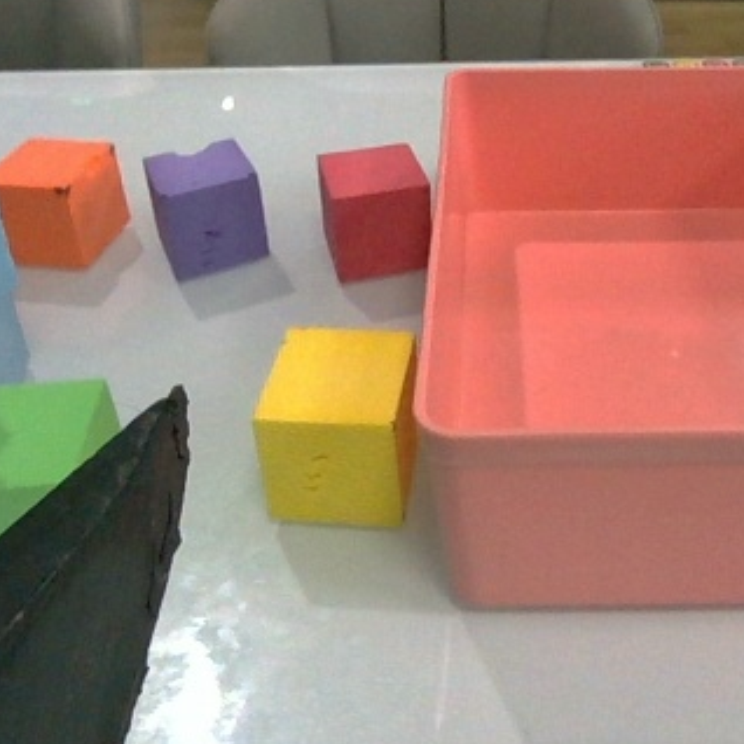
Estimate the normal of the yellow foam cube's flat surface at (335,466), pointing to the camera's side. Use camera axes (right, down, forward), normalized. x=-0.20, y=0.65, z=-0.74
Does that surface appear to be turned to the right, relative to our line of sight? nope
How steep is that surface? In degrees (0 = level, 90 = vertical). 90°
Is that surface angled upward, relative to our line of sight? nope
